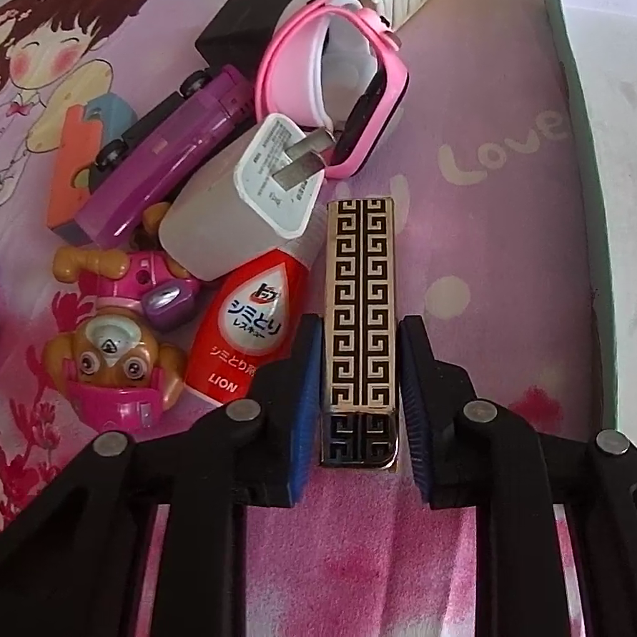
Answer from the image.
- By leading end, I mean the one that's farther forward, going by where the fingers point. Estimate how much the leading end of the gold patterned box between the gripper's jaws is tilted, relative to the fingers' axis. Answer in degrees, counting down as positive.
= -47
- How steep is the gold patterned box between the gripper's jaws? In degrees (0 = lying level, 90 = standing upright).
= 1 deg
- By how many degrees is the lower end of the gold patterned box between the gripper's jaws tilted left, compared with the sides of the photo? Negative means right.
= 1
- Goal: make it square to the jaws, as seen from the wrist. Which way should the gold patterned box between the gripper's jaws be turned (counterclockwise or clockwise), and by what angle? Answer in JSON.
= {"turn": "counterclockwise", "degrees": 1}
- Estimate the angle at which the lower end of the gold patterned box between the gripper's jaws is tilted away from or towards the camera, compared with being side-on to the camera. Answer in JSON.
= {"direction": "towards", "degrees": 14}
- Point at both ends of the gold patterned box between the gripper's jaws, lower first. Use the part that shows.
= (358, 467) and (363, 198)
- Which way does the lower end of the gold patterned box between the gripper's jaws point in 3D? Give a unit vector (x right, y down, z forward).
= [-0.05, 0.97, -0.25]
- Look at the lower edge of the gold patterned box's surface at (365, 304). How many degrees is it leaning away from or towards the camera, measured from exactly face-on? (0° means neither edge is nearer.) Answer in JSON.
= {"direction": "towards", "degrees": 18}
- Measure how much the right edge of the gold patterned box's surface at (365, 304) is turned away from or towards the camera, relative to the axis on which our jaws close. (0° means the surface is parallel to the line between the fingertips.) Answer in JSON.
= {"direction": "towards", "degrees": 5}
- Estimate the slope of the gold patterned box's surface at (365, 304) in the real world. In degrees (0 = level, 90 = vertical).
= 4 deg
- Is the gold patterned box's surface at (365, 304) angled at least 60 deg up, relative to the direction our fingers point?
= no
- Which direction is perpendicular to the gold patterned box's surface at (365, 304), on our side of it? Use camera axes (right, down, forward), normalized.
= [-0.15, -0.28, -0.95]
